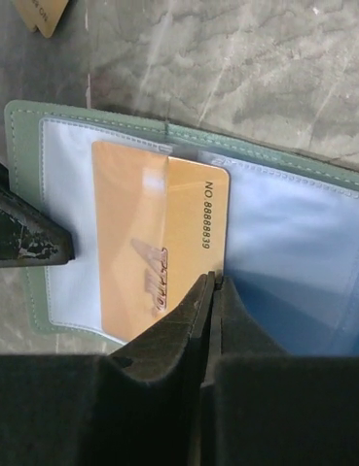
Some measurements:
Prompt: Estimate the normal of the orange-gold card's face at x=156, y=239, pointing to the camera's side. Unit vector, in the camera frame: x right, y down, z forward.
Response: x=-0.51, y=0.33, z=-0.80

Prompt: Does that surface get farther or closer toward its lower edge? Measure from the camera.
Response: Farther

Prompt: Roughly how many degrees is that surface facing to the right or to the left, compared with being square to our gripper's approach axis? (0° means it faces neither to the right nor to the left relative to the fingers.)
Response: 27 degrees to the left

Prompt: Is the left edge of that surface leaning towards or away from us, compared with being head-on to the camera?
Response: Away from us

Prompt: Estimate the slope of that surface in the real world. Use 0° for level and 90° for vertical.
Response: 10 degrees

